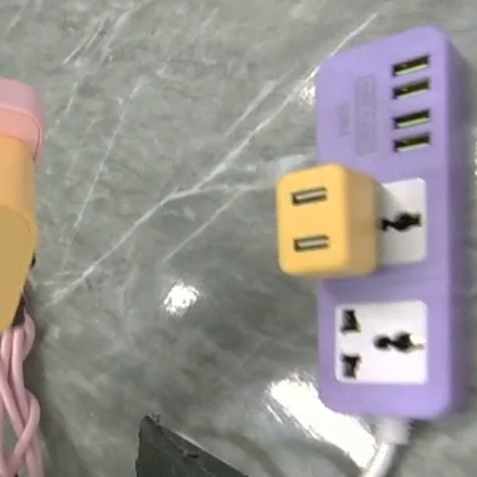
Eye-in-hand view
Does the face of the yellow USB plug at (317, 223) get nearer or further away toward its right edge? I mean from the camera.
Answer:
nearer
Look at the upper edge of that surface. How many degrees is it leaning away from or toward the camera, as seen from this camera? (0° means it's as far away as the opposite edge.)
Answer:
away from the camera by 7°
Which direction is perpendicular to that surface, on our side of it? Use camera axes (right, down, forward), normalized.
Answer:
[-0.37, -0.10, -0.92]
